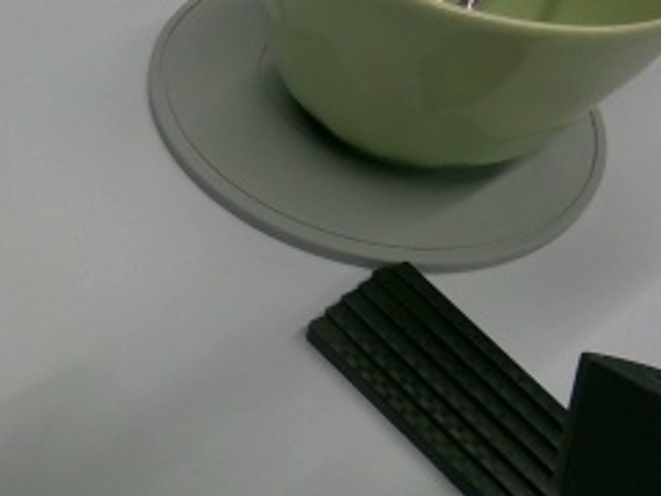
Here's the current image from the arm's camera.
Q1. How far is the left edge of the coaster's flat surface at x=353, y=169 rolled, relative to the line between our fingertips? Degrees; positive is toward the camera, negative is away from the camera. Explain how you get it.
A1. Normal (right, down, forward): x=0.22, y=-0.62, z=-0.75
Line between the fingertips: x=0.98, y=0.01, z=0.19
Result: 4

